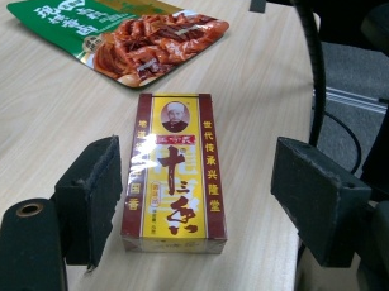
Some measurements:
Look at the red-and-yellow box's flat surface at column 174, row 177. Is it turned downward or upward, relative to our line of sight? up
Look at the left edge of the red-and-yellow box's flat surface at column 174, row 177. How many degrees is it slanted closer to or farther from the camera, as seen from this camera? closer by 1°
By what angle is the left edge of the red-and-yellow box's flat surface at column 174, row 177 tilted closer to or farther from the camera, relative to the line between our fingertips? closer by 1°
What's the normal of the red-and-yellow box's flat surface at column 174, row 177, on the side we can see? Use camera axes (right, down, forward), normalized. x=0.07, y=-0.62, z=-0.78
